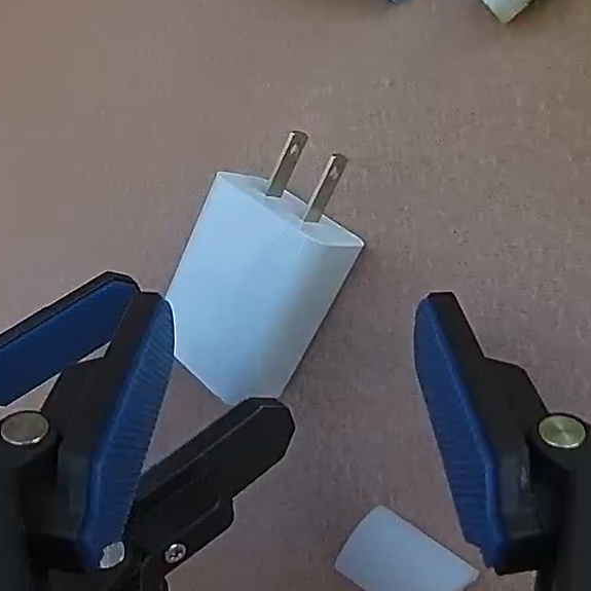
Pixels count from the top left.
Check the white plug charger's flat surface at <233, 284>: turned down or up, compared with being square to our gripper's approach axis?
up
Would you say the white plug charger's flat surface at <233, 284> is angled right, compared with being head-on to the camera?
no
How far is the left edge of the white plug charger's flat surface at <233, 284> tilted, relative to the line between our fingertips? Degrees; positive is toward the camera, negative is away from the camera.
-34
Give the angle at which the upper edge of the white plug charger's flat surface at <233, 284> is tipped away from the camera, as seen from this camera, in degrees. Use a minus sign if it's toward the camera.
-4
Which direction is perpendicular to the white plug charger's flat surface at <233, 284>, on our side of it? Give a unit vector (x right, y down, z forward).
[-0.55, 0.07, -0.83]
